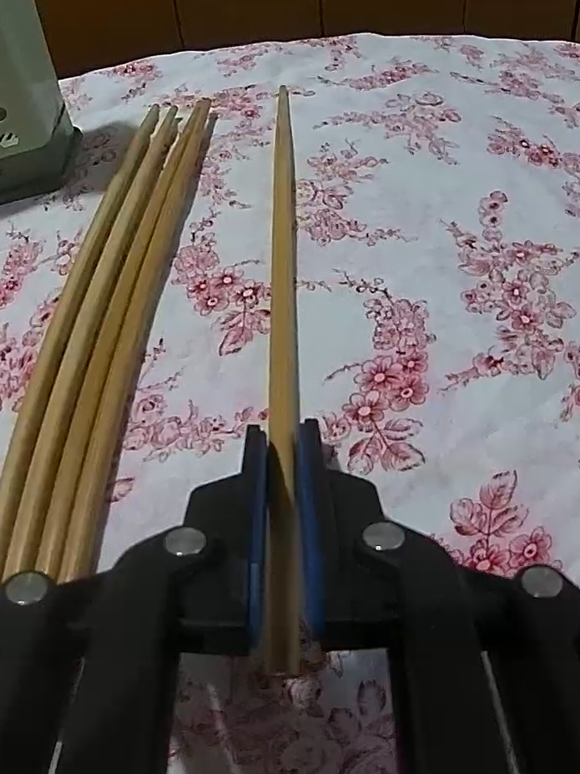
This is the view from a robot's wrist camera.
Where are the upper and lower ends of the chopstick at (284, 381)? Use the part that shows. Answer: (283, 86) and (284, 674)
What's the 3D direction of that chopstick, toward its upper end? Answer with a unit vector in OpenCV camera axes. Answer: [-0.01, -0.85, 0.53]
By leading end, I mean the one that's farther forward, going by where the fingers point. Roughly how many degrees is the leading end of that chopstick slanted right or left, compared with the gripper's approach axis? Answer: 0°.
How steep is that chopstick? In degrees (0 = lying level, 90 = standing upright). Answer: 0°.
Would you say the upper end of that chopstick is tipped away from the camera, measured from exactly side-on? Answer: Yes.
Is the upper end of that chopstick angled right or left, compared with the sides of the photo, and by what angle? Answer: 0°.
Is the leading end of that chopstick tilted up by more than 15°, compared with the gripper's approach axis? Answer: Yes.
